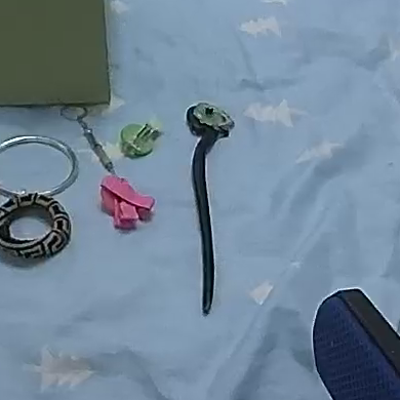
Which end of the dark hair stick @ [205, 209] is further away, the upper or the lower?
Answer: the upper end
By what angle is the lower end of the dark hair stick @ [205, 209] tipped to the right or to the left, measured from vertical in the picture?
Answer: 2 deg to the right
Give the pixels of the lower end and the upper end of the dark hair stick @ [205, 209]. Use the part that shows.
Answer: [206, 315] and [200, 103]
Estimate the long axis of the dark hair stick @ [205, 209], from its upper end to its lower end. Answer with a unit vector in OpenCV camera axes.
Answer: [0.02, 0.73, -0.68]
